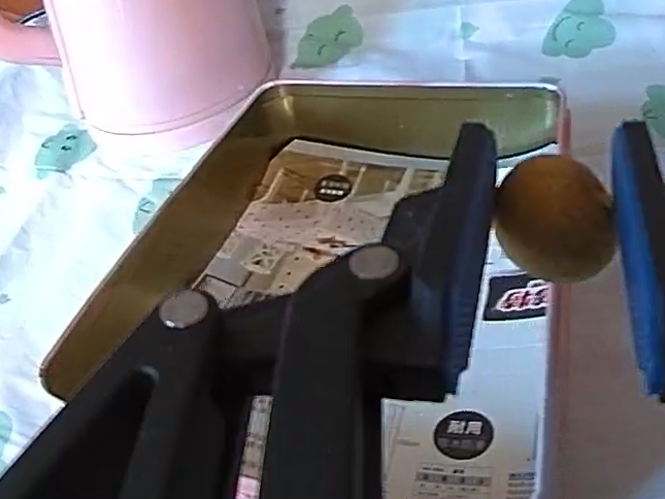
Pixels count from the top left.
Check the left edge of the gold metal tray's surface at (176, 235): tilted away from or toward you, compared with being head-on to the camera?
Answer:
toward
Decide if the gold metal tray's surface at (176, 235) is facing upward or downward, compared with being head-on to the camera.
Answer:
down
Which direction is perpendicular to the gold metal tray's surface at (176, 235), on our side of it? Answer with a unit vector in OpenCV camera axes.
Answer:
[0.94, 0.15, -0.31]
